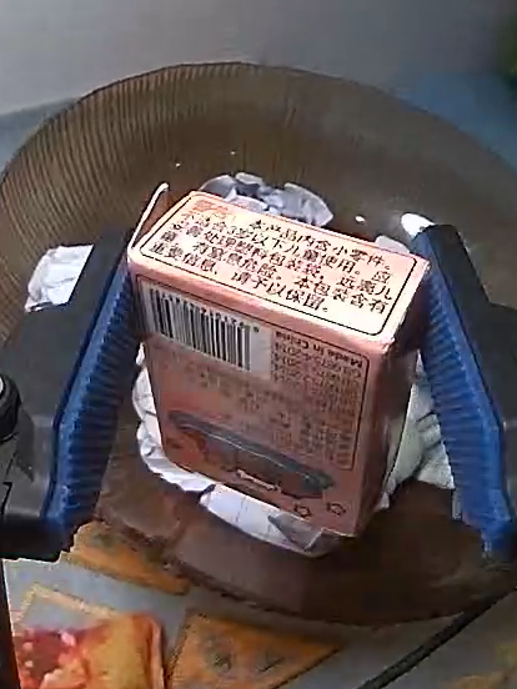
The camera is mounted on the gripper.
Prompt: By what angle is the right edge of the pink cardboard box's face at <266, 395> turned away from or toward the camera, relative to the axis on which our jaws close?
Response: Toward the camera by 22 degrees.

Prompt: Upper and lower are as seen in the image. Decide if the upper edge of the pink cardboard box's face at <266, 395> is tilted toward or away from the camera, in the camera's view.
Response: Toward the camera.

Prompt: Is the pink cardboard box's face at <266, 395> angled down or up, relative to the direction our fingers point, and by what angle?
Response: Down by 11 degrees.

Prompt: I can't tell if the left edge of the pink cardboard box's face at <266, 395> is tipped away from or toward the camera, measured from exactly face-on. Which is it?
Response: Away from the camera.

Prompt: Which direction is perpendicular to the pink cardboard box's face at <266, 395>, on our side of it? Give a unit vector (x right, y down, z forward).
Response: [-0.38, 0.69, -0.61]

